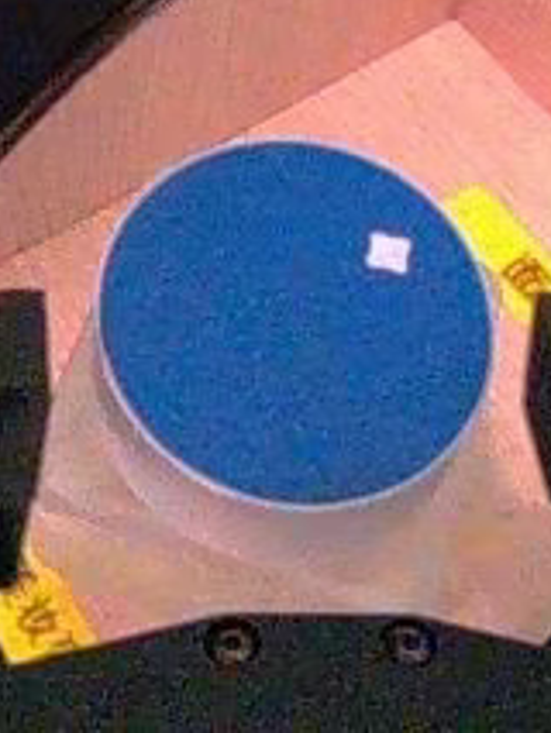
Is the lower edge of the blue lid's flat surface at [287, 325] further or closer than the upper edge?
closer
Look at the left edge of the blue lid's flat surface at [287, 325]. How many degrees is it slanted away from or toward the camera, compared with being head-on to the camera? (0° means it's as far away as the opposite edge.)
toward by 6 deg
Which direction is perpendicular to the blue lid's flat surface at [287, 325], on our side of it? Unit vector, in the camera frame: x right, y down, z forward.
(0.09, -0.44, -0.90)
